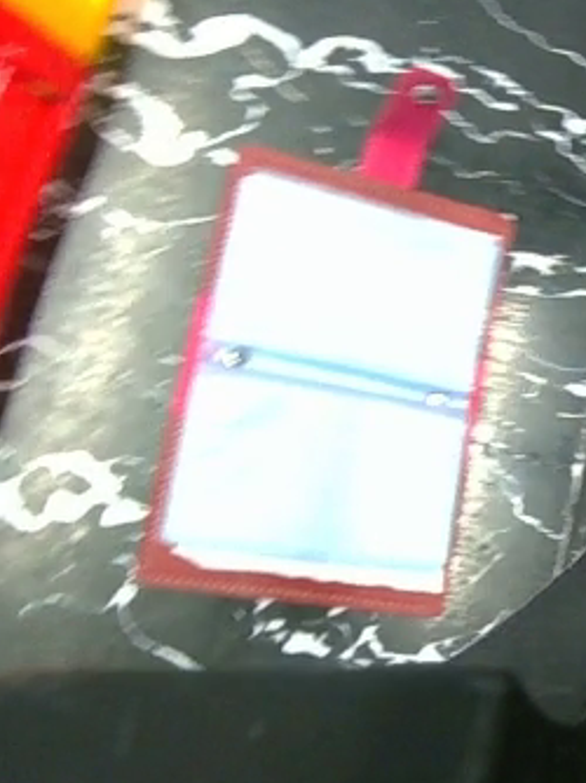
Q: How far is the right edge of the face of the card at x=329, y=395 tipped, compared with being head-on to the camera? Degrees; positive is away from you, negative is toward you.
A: 4
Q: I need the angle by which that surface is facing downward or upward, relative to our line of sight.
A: 6 deg upward
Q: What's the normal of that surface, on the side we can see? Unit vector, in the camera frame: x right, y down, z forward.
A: x=0.04, y=-0.11, z=-0.99
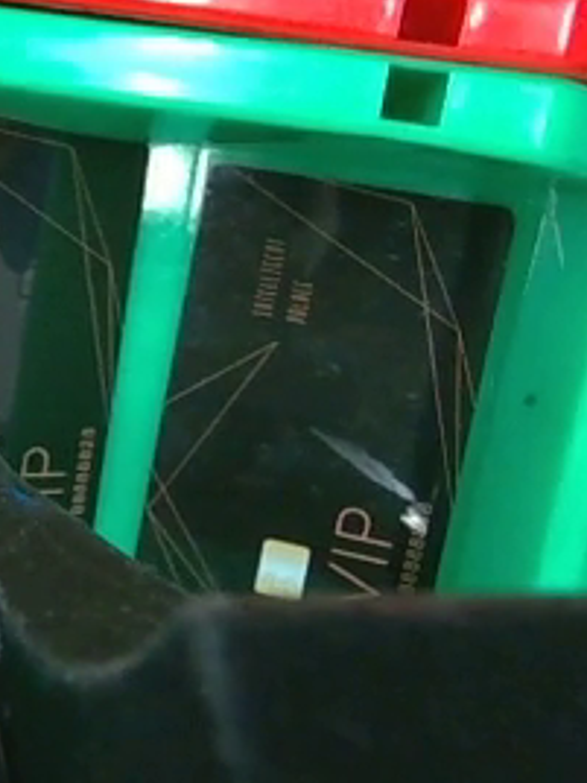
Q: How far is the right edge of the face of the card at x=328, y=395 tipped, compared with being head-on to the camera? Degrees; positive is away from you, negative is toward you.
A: 4
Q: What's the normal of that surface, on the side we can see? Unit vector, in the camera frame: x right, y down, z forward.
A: x=0.04, y=0.18, z=-0.98
